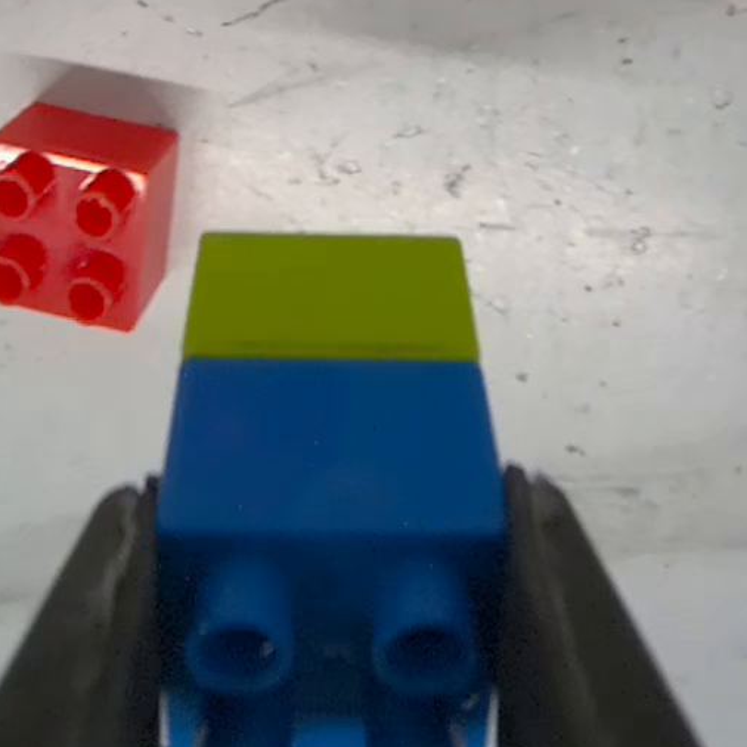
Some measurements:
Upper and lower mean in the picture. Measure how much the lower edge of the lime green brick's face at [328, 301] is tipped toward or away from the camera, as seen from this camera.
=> 48° toward
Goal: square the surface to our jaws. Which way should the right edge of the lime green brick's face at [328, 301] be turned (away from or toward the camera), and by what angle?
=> 0°
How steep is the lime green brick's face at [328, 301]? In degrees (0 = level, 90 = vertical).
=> 77°
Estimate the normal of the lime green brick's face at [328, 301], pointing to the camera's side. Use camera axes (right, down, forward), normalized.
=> x=0.02, y=-0.70, z=-0.71
